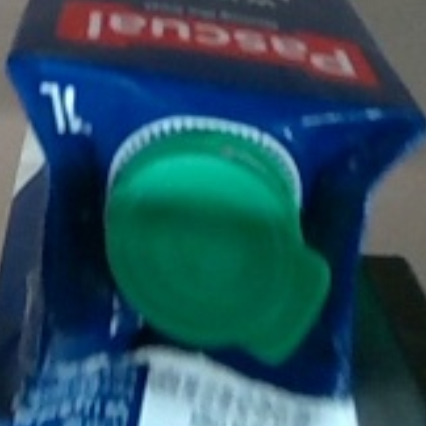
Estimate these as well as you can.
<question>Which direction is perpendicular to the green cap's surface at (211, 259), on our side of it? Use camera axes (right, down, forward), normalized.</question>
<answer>[-0.05, 0.29, -0.96]</answer>
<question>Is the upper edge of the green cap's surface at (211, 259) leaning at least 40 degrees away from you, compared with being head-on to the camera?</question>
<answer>No.</answer>
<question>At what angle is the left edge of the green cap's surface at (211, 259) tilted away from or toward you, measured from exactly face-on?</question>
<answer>3 degrees away.</answer>
